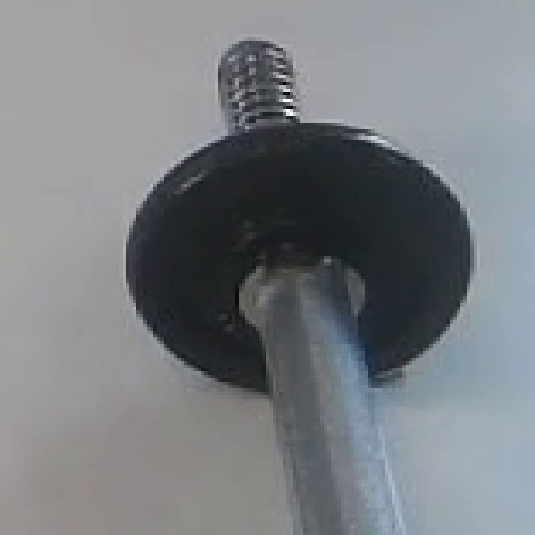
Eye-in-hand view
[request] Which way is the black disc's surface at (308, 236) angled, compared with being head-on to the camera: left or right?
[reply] Right
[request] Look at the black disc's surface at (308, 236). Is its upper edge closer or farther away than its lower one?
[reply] Closer
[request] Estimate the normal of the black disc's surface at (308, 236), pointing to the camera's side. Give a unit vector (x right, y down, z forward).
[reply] (0.10, 0.55, -0.83)
